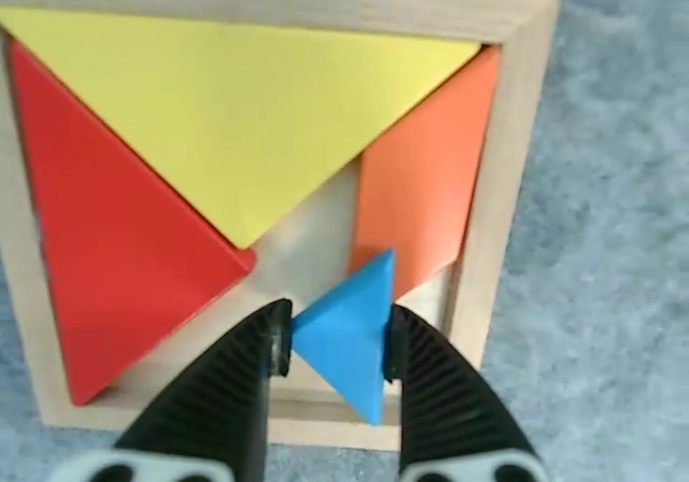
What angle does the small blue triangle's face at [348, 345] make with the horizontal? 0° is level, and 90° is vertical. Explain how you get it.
Normal (right, down, forward): (-0.10, 0.33, -0.94)
Up: (-0.05, 0.41, -0.91)
Result: 5°

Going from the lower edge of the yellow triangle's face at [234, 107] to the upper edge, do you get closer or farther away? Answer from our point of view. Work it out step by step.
Normal (right, down, forward): (-0.06, 0.40, -0.92)
Result: closer

